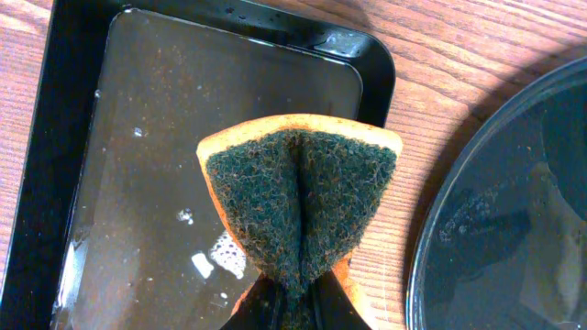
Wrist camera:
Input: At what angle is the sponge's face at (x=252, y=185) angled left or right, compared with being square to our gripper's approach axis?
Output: 4° right
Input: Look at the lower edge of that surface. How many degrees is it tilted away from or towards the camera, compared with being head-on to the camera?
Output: 0°
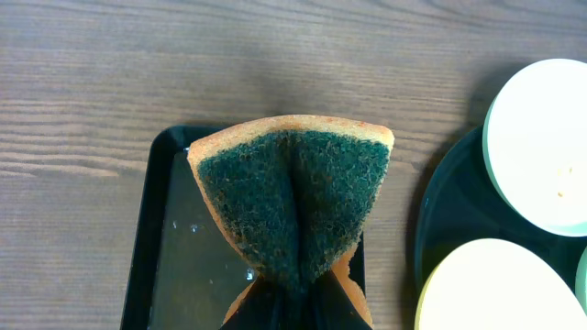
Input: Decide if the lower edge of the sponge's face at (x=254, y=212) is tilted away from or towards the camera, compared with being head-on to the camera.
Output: away
